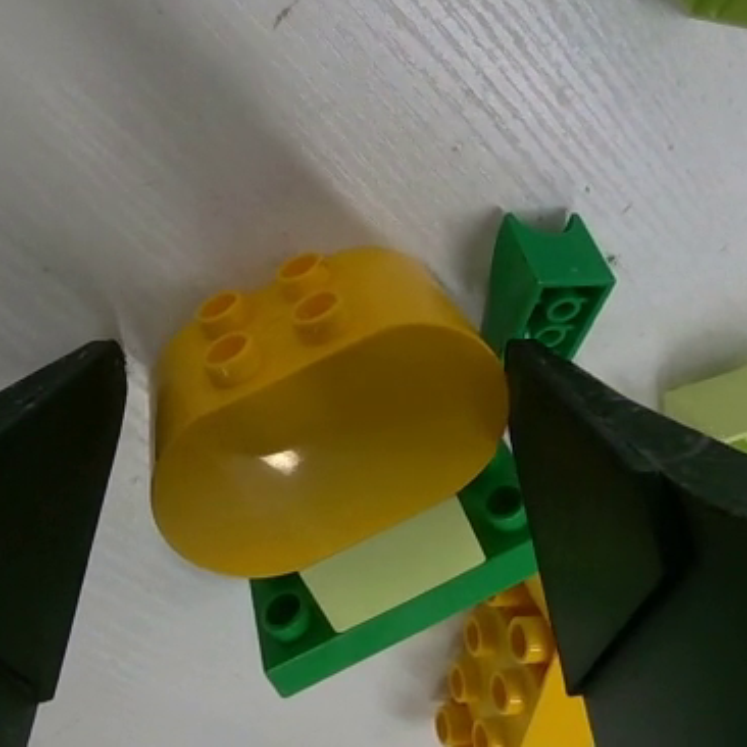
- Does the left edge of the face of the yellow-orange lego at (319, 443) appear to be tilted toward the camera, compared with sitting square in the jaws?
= Yes.
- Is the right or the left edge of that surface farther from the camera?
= The right edge.
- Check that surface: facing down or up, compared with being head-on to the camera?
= Down.
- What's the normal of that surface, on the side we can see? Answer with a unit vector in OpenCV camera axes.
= (0.22, 0.53, -0.82)
